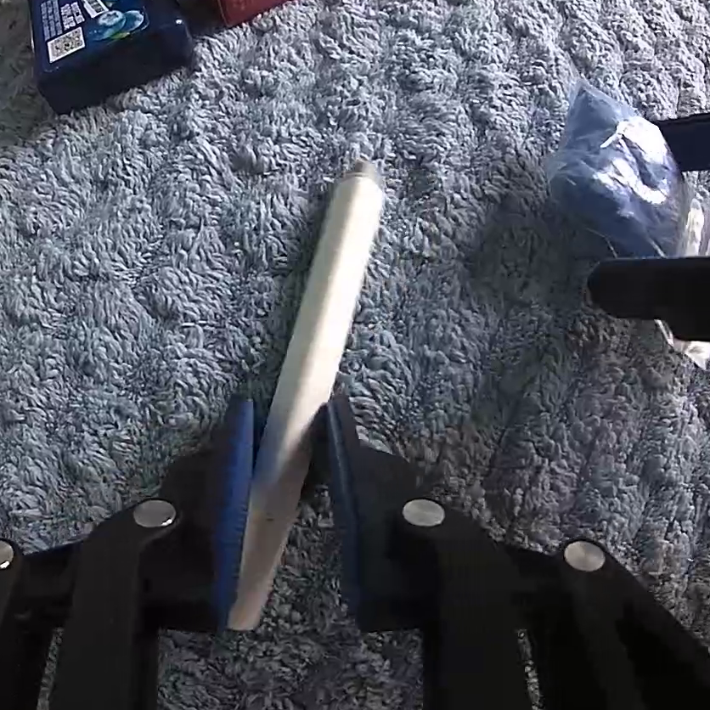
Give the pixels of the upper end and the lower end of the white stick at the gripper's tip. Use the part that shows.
(364, 160) and (235, 629)
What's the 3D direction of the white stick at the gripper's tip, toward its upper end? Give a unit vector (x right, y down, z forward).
x=0.24, y=-0.96, z=0.15
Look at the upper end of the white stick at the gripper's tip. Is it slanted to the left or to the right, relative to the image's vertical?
right
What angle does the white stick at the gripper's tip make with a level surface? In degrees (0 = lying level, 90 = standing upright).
1°
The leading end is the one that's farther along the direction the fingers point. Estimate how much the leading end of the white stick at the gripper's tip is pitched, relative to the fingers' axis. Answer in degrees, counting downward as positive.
-62
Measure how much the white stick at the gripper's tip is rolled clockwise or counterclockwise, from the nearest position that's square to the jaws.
17° CW
